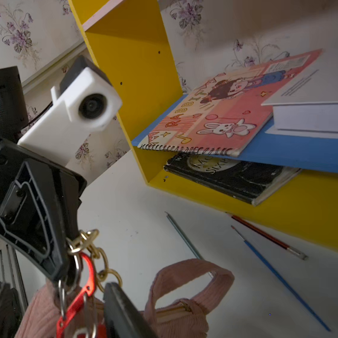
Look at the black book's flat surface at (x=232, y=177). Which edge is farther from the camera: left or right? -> Left.
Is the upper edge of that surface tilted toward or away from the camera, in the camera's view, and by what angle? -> Away by 49°.
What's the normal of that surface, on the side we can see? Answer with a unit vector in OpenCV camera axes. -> (-0.30, -0.76, -0.58)
